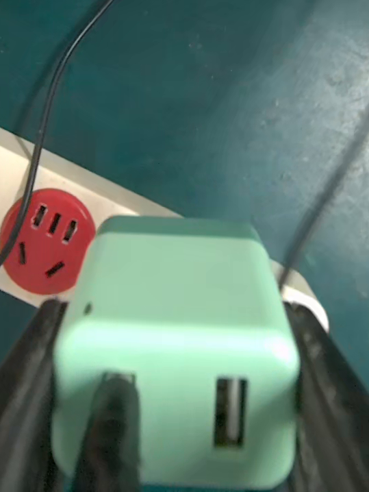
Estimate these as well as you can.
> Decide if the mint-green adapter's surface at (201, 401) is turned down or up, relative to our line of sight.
Down.
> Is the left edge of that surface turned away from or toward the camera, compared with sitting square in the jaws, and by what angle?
Toward by 2 degrees.
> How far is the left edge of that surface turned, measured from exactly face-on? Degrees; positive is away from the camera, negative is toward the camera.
-5
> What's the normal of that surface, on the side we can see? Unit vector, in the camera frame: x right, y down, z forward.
x=0.04, y=0.40, z=-0.92
